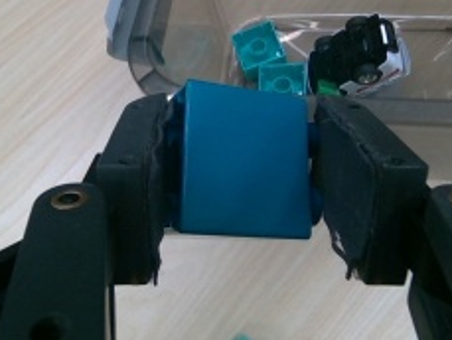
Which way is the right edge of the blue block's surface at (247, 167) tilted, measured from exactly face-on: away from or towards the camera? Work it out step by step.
Normal (right, down, forward): x=0.19, y=-0.12, z=-0.98
Result: away
